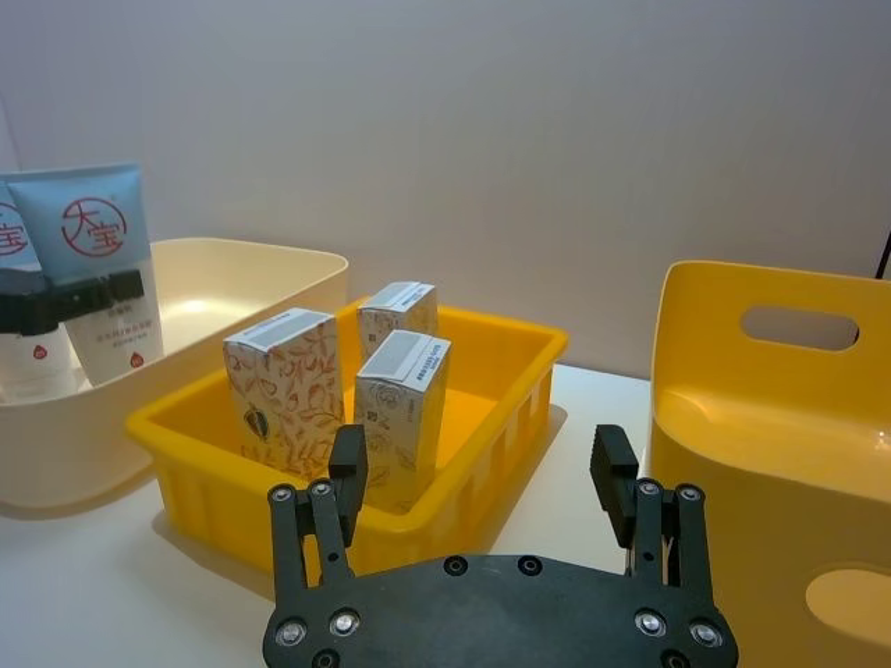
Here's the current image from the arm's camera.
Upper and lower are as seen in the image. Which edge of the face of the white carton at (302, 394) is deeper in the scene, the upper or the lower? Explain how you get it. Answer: Normal (right, down, forward): x=0.88, y=0.15, z=-0.46
Result: lower
